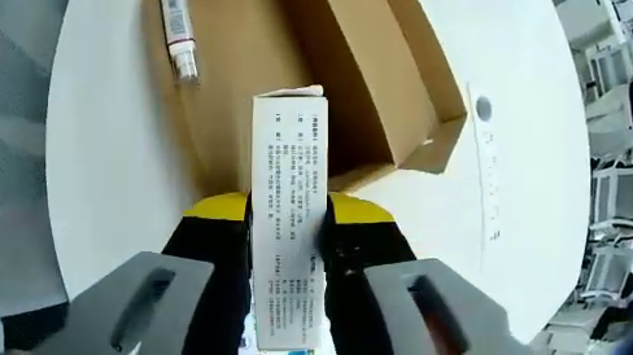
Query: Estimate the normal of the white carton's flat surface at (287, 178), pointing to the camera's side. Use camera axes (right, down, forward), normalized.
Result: [0.14, 0.15, -0.98]
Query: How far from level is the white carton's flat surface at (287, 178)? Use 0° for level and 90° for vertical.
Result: 11°
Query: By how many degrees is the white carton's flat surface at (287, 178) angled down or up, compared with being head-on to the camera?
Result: down by 9°
